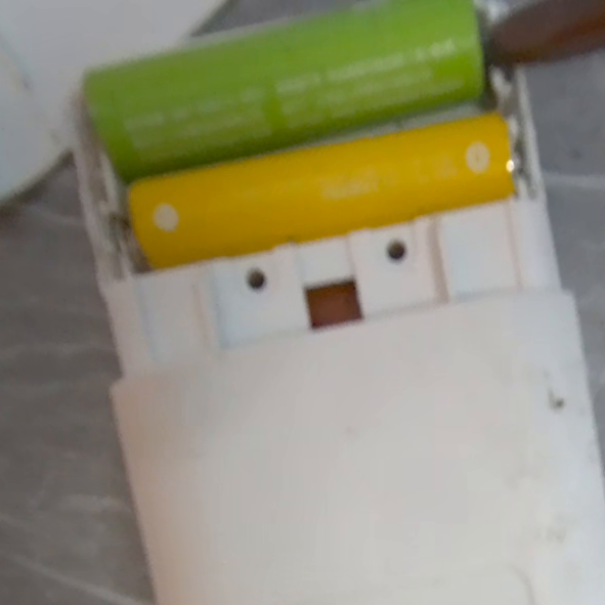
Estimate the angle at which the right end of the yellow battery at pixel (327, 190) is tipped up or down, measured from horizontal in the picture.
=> up by 12 deg
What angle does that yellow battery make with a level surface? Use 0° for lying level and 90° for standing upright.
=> 2 deg
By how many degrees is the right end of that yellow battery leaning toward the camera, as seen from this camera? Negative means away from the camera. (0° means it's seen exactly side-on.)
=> 4
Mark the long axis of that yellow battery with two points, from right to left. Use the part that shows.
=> (511, 151) and (134, 232)
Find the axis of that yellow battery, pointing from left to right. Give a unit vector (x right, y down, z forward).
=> [0.96, -0.23, -0.14]
